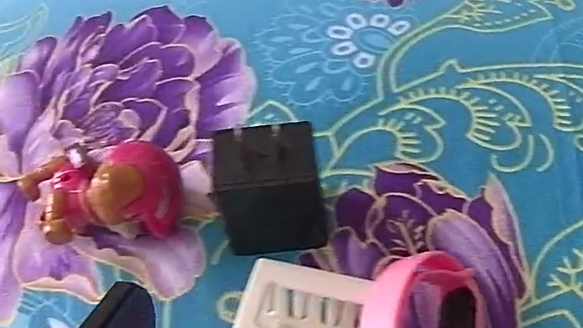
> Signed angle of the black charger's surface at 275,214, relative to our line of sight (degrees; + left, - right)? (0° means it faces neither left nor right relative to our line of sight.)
-6
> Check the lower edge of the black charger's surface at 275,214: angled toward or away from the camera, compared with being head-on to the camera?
away from the camera
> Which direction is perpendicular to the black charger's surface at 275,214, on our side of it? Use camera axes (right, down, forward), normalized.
x=0.07, y=0.78, z=-0.62
